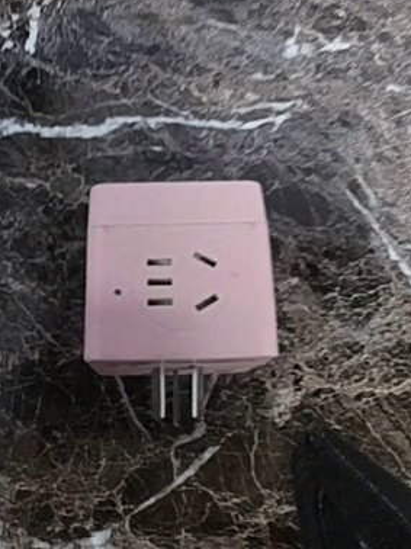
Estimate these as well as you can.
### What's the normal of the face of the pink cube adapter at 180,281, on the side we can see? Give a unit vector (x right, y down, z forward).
[0.12, -0.26, -0.96]

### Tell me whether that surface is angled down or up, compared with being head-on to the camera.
up

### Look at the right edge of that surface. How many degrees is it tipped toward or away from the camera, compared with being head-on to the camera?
4 deg away

